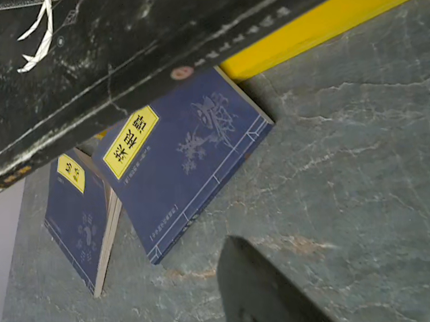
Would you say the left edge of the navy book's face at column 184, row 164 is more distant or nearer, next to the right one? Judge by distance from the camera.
More distant.
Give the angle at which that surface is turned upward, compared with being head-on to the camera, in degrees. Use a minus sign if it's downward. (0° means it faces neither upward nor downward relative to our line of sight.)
-3
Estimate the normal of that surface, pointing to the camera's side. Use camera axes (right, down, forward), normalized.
(-0.59, 0.03, -0.81)
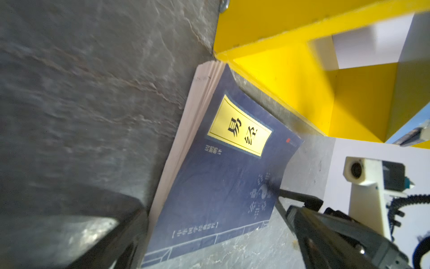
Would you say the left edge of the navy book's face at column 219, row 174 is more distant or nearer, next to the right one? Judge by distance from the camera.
Nearer.
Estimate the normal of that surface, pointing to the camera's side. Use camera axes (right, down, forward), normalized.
(0.66, 0.24, -0.71)
